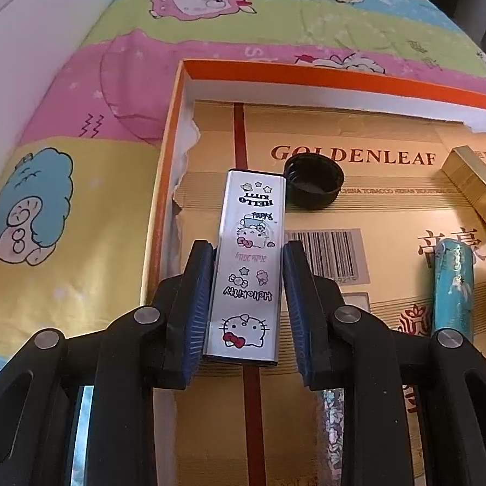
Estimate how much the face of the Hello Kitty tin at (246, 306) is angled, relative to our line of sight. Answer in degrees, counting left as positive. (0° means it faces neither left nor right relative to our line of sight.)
-3
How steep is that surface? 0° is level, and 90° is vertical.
7 degrees.
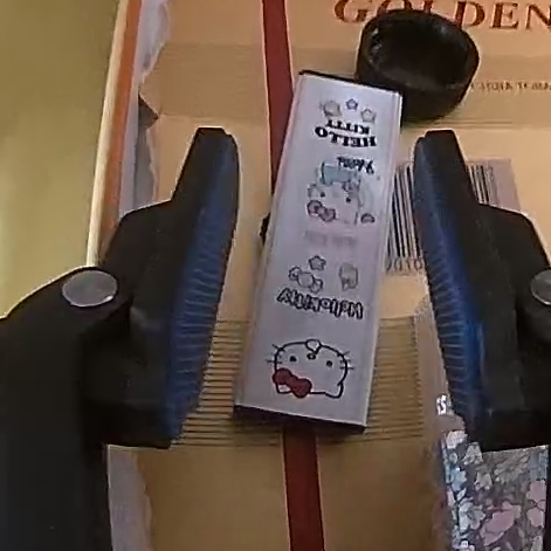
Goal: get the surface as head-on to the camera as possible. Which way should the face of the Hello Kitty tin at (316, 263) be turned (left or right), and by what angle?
Turn it 11 degrees left.
